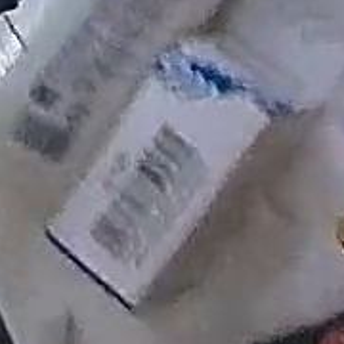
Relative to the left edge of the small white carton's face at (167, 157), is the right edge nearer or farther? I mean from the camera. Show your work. Normal (right, down, forward): x=-0.52, y=0.13, z=-0.85
Result: Nearer
